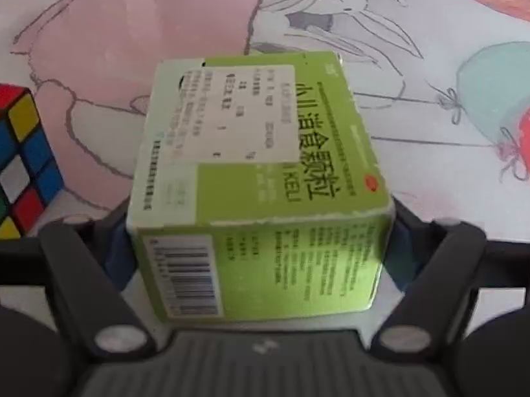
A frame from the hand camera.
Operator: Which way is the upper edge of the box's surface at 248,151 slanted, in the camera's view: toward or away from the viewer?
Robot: Away.
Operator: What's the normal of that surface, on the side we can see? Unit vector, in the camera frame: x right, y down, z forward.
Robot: (0.00, -0.66, -0.75)
